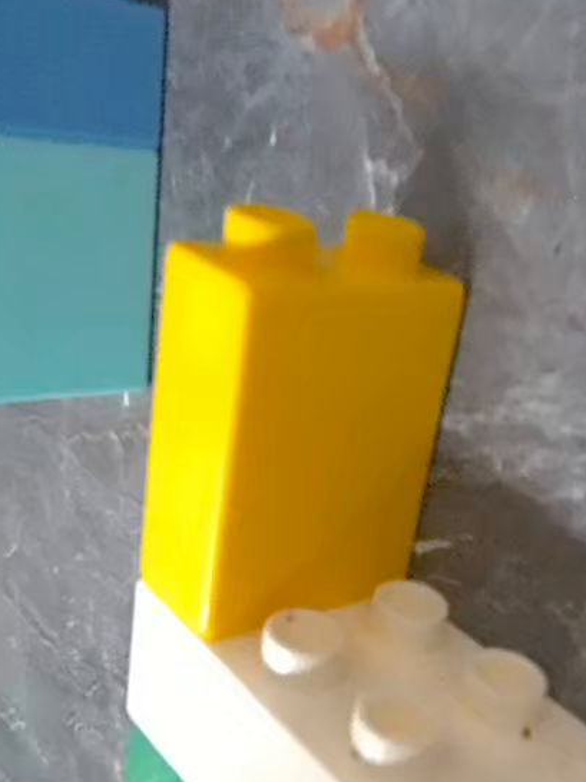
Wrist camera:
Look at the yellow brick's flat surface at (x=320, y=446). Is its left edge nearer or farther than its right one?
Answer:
nearer
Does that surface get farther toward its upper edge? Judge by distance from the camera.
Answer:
no
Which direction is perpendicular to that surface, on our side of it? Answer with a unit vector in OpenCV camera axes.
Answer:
x=0.51, y=0.31, z=-0.80
